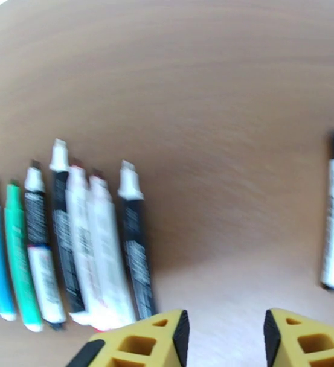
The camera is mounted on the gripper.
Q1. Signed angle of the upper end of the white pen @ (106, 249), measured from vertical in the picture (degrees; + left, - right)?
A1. 10

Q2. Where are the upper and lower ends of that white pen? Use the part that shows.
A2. (96, 170) and (125, 326)

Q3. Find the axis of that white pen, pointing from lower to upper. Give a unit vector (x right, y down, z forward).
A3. x=-0.16, y=-0.96, z=0.23

